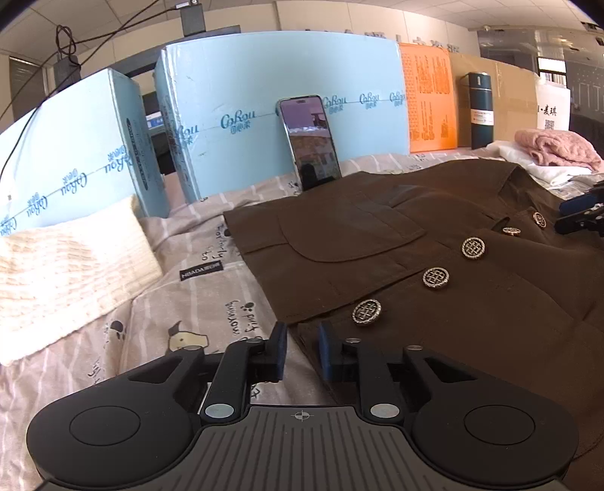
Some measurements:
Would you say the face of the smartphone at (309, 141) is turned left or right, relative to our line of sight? right
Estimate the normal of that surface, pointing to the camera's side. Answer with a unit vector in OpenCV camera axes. x=0.38, y=0.12, z=-0.92
